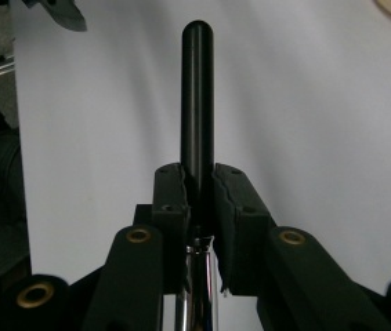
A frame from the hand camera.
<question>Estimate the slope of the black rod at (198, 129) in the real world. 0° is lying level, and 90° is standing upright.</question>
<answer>17°</answer>
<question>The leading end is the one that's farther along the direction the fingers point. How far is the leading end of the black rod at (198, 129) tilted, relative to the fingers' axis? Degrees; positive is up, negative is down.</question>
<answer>69</answer>
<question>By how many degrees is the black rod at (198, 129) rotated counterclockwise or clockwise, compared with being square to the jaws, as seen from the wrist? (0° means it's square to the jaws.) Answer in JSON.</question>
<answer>{"direction": "counterclockwise", "degrees": 1}</answer>
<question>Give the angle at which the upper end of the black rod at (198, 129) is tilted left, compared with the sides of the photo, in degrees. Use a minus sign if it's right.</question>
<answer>1</answer>
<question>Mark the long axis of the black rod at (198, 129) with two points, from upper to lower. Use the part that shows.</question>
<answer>(197, 21) and (199, 230)</answer>
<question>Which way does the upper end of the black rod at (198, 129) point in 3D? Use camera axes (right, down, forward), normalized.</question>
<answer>[-0.01, -1.00, 0.05]</answer>
